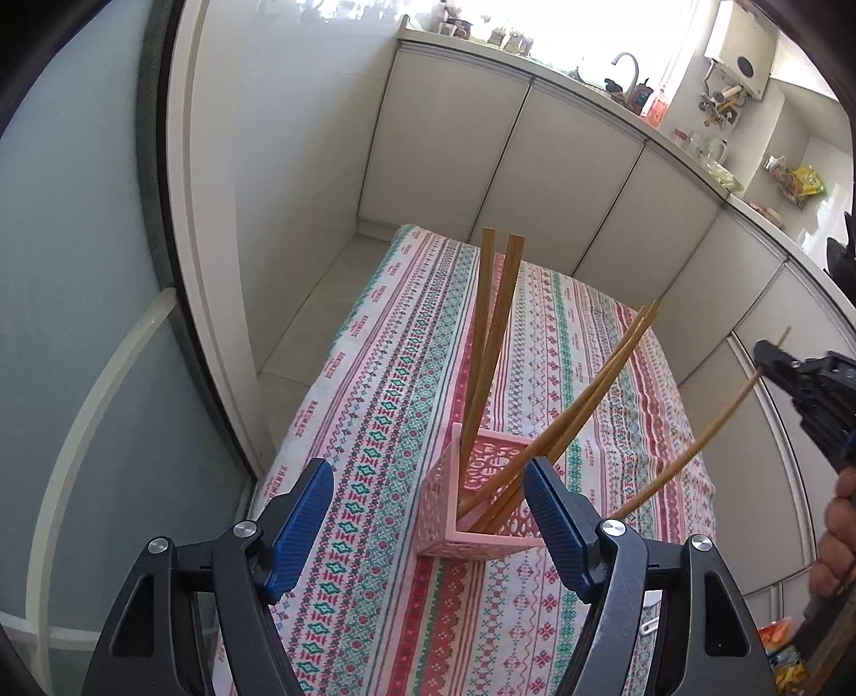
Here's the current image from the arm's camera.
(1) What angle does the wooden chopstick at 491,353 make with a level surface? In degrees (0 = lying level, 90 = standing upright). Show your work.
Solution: Ends: lower 458,470; upper 519,235
Axis, upper to lower (right, down, forward): x=-0.17, y=0.93, z=0.33
Up: x=0.26, y=-0.67, z=-0.69
Result: 64°
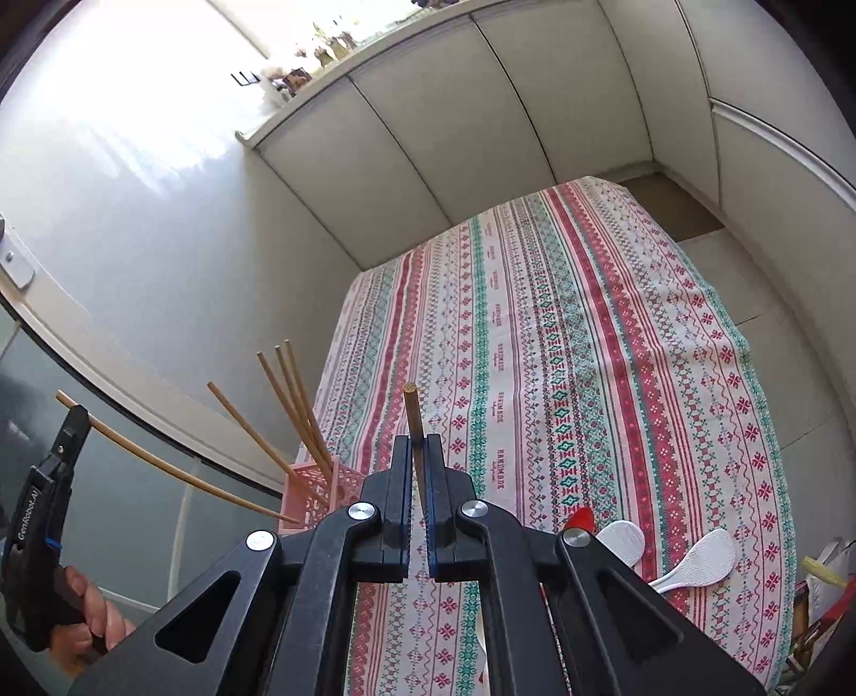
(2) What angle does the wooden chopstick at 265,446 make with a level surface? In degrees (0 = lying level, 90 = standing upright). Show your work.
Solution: Ends: upper 209,382; lower 326,505
Axis, lower to upper (right, down, forward): x=-0.62, y=-0.76, z=-0.21
Up: x=-0.49, y=-0.57, z=-0.66
Result: 61°
